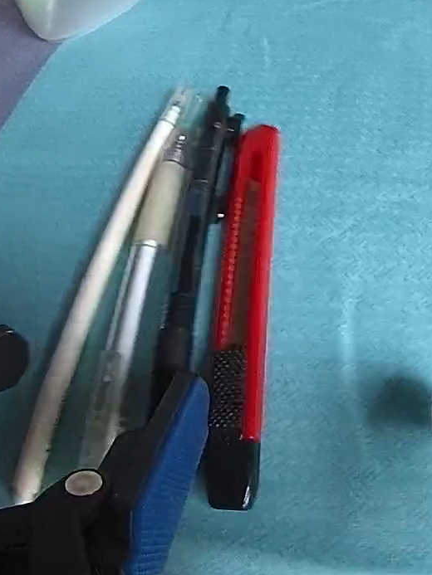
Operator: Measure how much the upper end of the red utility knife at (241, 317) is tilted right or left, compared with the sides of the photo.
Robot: Right by 5°.
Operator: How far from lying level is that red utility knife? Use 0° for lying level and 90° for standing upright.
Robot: 2°.
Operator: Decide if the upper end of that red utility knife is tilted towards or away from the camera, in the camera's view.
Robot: Away from the camera.
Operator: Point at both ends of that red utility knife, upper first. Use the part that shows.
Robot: (262, 124) and (228, 510)
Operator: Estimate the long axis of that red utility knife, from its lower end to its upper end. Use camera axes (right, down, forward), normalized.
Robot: [0.11, -0.88, 0.46]
